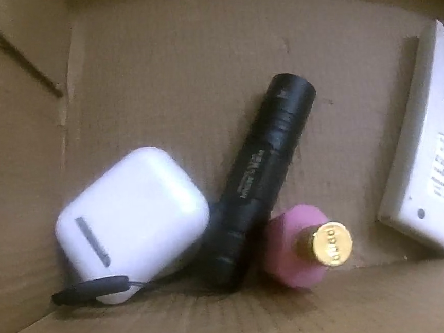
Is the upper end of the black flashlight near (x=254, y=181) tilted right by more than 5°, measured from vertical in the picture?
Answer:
yes
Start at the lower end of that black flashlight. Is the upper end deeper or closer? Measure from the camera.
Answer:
deeper
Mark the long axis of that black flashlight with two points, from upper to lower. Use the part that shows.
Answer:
(x=297, y=75) and (x=212, y=287)
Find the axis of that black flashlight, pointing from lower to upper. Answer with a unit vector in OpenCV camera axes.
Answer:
x=0.37, y=-0.90, z=0.24
